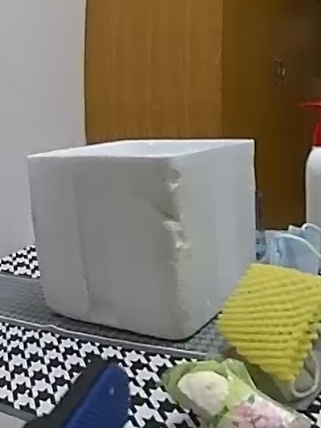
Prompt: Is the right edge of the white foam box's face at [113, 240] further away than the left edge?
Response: no

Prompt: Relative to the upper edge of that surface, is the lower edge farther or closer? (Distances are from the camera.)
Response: farther

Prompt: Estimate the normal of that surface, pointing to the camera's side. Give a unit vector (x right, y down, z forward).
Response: (-0.53, 0.21, -0.82)

